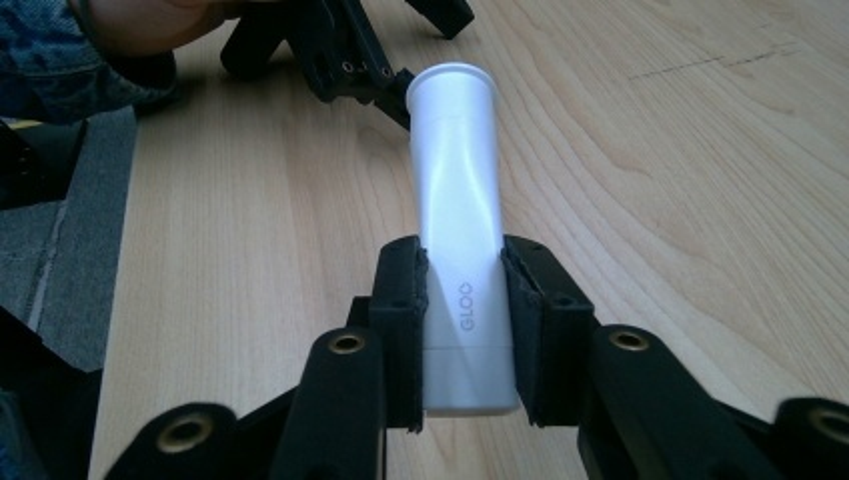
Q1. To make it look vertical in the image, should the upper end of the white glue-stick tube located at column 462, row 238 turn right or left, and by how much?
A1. Turn it right by 4°.

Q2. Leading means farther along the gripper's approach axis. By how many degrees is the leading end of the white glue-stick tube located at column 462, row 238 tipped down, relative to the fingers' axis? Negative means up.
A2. -58

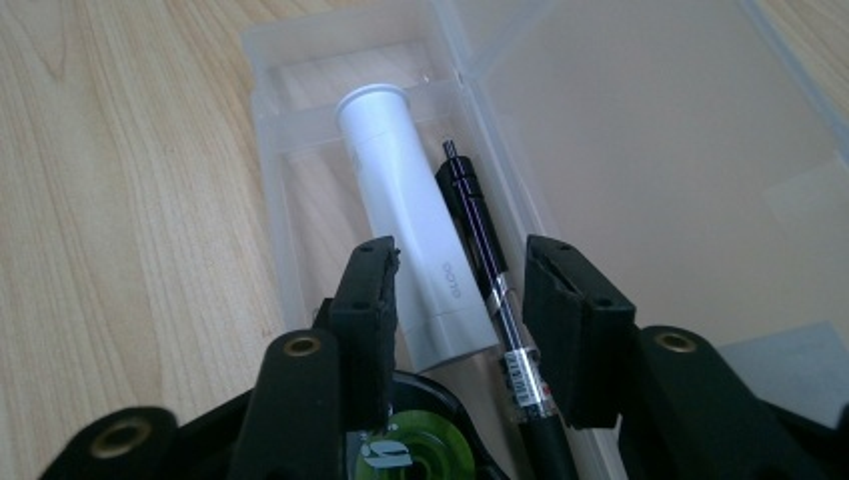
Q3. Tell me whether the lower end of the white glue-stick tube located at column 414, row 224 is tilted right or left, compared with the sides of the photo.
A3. Right.

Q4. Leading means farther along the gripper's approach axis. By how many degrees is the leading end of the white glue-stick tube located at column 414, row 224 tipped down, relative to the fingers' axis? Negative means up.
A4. -51

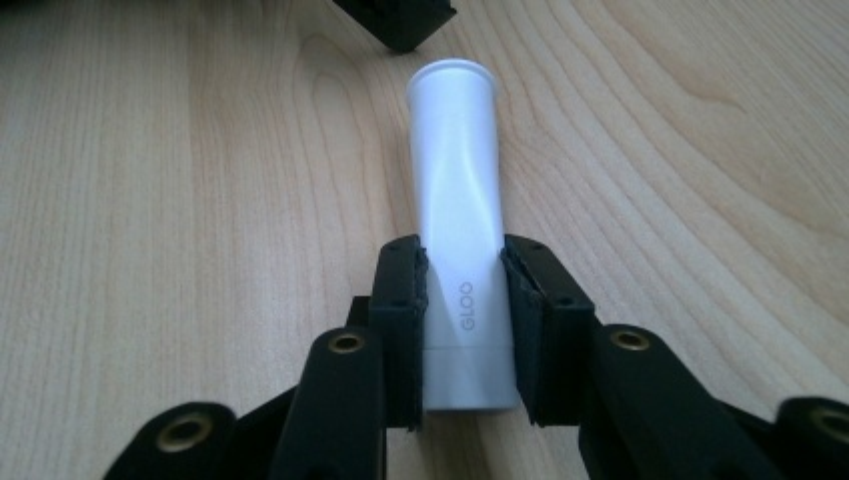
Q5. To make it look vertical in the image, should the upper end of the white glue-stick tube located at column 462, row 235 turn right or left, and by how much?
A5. Turn it right by 4°.

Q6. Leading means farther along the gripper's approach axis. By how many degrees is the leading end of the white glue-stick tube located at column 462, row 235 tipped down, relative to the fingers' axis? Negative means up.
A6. -44

